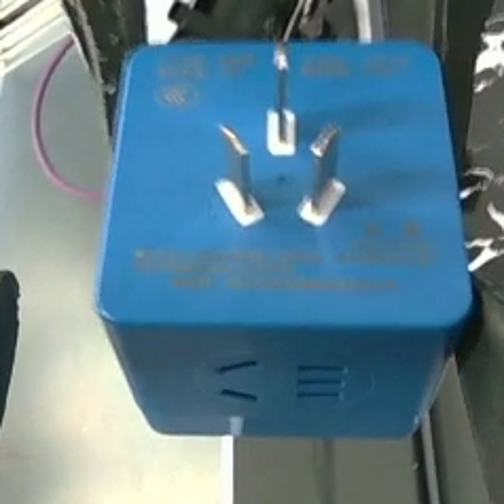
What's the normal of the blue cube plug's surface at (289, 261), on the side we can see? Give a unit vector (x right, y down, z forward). x=-0.04, y=-0.49, z=-0.87
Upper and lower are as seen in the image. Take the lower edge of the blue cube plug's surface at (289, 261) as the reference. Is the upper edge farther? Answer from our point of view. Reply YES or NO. YES
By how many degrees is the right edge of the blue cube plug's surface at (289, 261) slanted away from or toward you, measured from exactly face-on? 0°
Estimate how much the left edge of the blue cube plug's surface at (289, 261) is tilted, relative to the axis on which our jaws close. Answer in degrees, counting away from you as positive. 2
